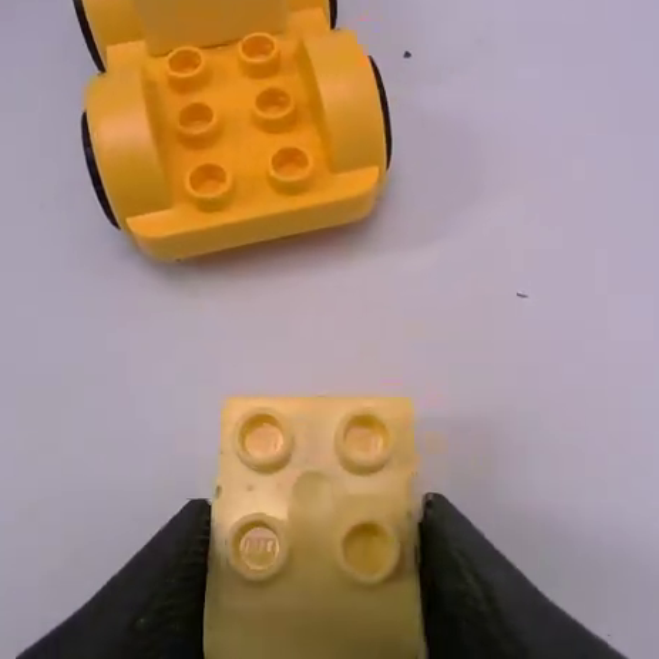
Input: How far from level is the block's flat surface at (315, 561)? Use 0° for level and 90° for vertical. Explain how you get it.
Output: Normal (right, down, forward): x=0.02, y=-0.31, z=-0.95
Up: x=0.00, y=-0.38, z=-0.92
Result: 5 degrees
